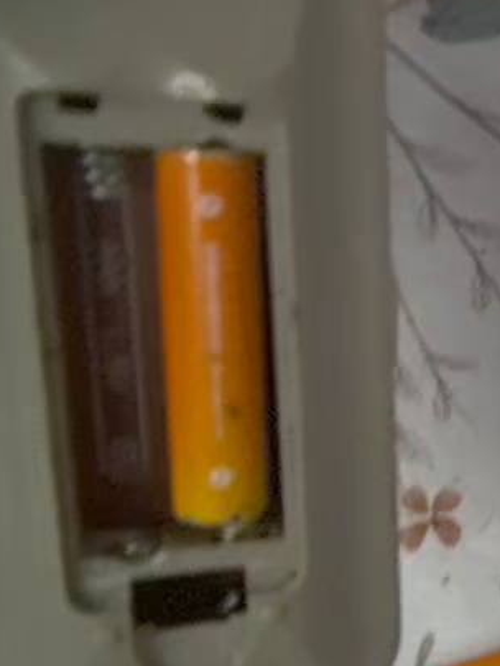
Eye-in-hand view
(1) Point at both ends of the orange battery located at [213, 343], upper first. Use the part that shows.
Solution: [204, 150] and [222, 532]
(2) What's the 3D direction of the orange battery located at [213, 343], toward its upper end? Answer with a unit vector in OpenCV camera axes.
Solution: x=-0.02, y=-0.98, z=-0.20
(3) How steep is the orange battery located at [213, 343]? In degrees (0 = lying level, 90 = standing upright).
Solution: 35 degrees.
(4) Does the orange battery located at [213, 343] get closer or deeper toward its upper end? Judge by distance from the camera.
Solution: Closer.
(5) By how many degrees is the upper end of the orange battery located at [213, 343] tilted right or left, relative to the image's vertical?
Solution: Left by 3 degrees.
